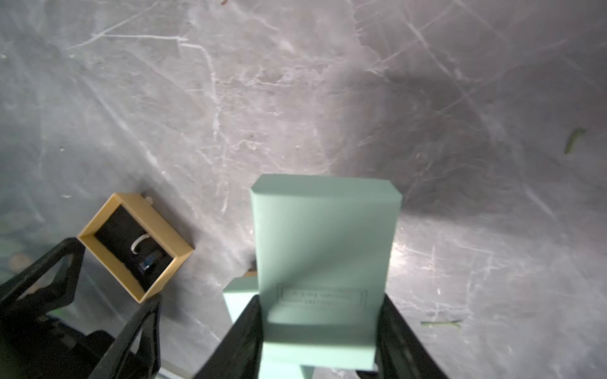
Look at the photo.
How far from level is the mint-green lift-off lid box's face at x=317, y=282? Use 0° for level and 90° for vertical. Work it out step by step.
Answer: Normal (right, down, forward): [-0.08, 0.35, -0.93]
Up: [-0.33, 0.24, -0.91]
Result: 15°
